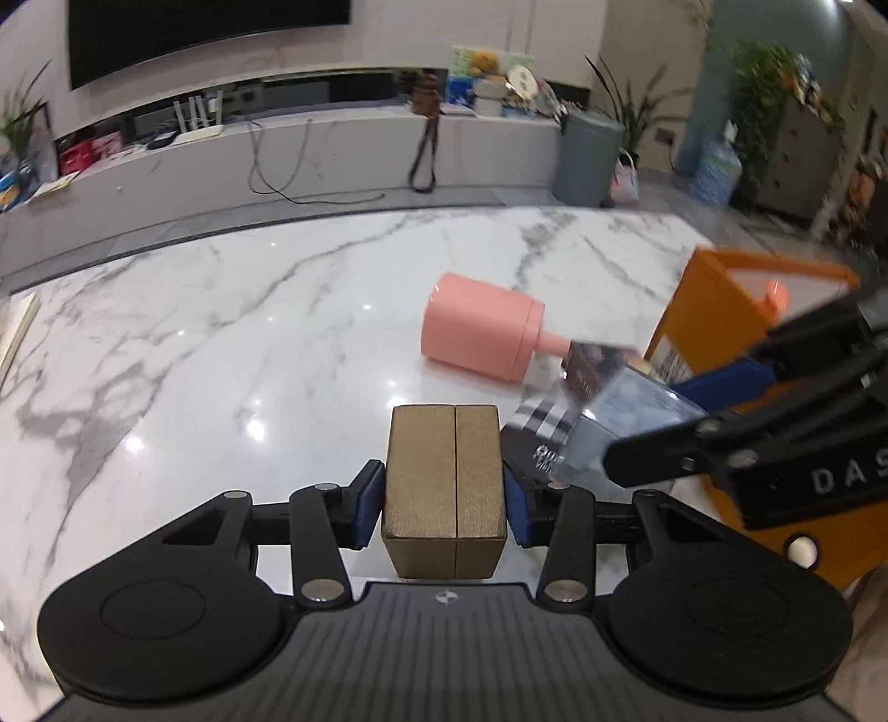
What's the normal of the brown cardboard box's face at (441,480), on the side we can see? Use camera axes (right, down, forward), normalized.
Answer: [-0.01, -0.68, -0.74]
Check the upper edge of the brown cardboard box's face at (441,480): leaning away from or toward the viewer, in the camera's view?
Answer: Away
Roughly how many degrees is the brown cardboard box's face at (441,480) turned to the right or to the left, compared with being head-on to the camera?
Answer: 1° left
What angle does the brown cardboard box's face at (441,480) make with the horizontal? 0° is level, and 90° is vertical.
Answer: 6°
